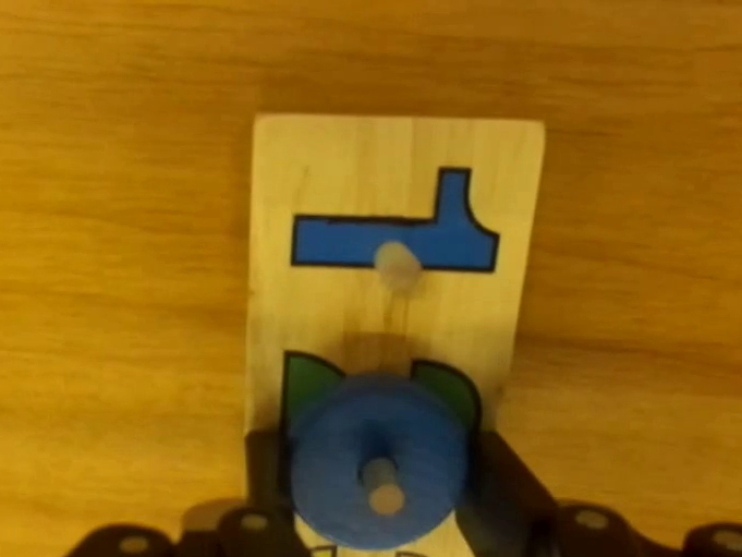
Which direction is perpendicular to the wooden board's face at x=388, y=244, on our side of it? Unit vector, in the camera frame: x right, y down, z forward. (0.14, 0.21, -0.97)
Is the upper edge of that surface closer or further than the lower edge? closer
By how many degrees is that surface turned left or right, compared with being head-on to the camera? right by 10 degrees
